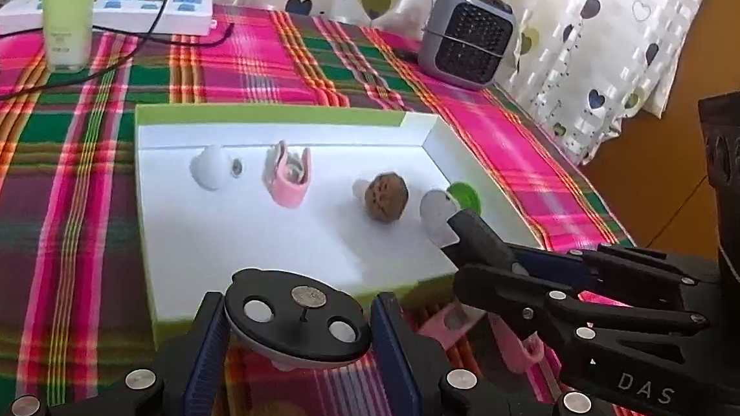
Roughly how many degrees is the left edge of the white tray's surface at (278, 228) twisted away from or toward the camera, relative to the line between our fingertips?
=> 14° toward the camera
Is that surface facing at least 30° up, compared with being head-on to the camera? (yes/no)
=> yes
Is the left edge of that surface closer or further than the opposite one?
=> closer
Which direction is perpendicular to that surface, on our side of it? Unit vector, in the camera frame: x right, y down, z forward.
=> [0.37, -0.67, -0.65]
